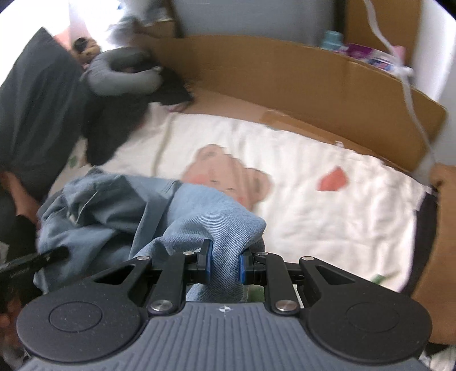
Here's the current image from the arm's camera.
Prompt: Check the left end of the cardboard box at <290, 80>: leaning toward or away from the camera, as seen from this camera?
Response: away

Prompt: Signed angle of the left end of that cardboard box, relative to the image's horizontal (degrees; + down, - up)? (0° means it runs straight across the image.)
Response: -19

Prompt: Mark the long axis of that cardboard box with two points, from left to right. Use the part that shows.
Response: <139, 53> and <426, 149>

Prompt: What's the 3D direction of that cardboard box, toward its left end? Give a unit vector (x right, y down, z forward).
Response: x=-0.76, y=-0.48, z=0.43

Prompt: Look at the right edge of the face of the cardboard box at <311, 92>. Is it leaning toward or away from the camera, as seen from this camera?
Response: toward

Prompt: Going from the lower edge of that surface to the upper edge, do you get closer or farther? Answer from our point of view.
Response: closer

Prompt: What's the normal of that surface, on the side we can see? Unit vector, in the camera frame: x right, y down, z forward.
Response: x=-0.65, y=0.65, z=-0.38

